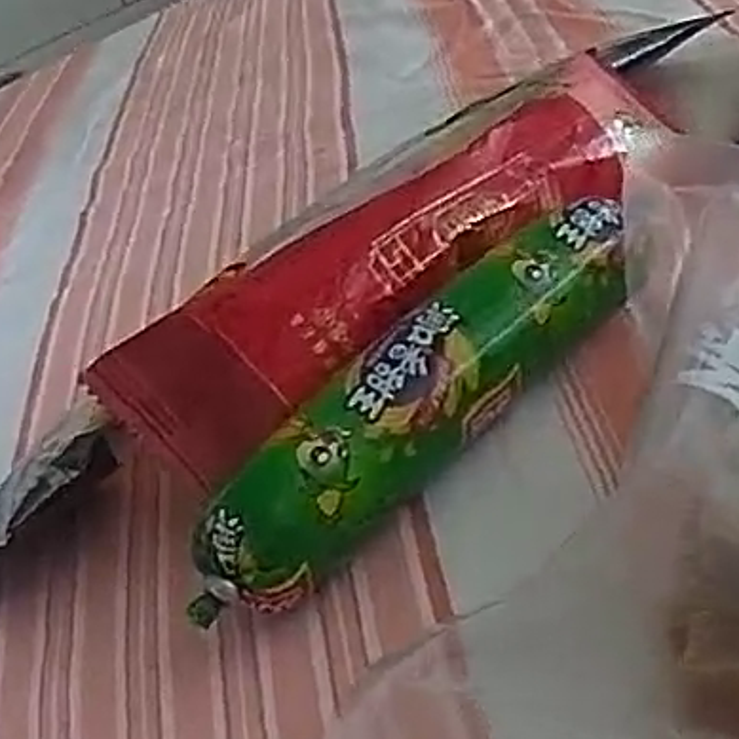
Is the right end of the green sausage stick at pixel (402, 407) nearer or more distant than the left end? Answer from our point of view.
more distant
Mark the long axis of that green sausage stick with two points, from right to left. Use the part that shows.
(632, 218) and (193, 618)
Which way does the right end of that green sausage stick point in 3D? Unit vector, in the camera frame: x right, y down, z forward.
x=0.69, y=-0.60, z=0.41
